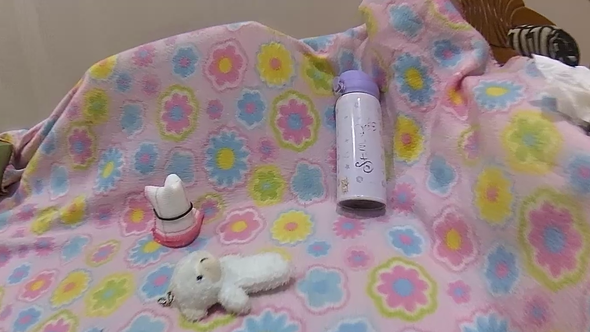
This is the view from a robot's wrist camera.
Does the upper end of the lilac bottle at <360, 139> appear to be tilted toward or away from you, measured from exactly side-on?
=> Away from me.
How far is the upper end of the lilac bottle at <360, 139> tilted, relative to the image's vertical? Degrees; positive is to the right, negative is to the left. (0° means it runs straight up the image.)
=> -4
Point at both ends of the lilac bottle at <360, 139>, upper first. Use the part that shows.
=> <353, 70> and <363, 209>
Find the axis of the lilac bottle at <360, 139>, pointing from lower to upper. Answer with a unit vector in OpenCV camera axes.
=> [0.02, -0.93, 0.36]
